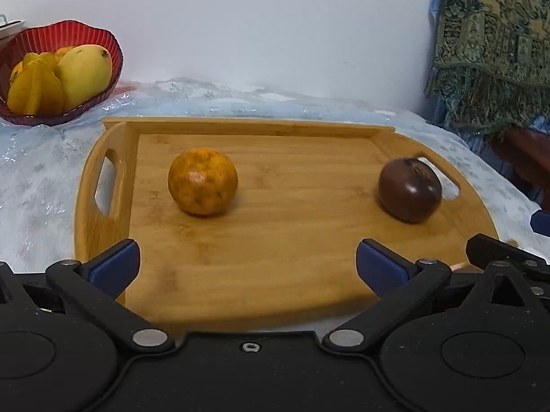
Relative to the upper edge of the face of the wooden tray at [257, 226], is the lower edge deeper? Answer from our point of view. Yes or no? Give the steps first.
Normal (right, down, forward): x=0.18, y=-0.77, z=-0.61
Result: No.
